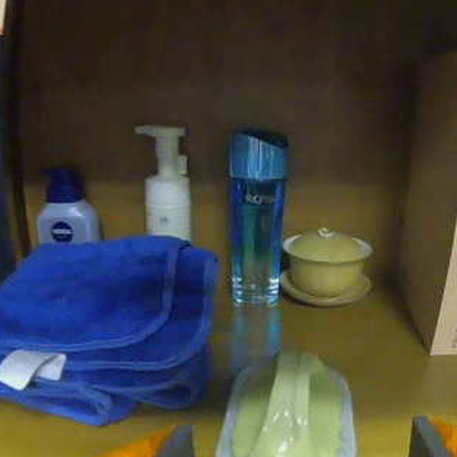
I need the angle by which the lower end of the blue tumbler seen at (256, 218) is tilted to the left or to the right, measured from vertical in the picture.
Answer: 2° left.
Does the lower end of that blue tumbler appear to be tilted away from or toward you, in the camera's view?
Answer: Away.
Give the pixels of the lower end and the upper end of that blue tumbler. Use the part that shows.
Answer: (254, 305) and (260, 132)
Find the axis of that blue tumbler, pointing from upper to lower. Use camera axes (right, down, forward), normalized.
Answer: [-0.01, 0.95, 0.32]
